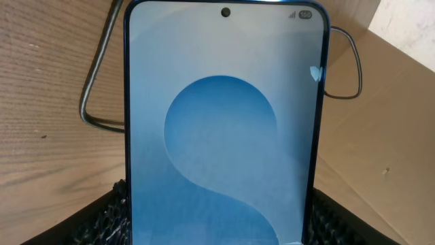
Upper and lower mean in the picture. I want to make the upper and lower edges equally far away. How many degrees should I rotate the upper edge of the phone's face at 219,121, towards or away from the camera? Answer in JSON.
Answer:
{"turn": "away", "degrees": 7}
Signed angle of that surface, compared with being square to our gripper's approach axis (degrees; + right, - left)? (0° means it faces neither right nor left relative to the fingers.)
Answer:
-1
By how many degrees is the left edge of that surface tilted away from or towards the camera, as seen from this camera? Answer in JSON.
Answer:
{"direction": "away", "degrees": 1}
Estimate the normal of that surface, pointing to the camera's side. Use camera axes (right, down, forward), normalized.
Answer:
(-0.02, 0.13, -0.99)
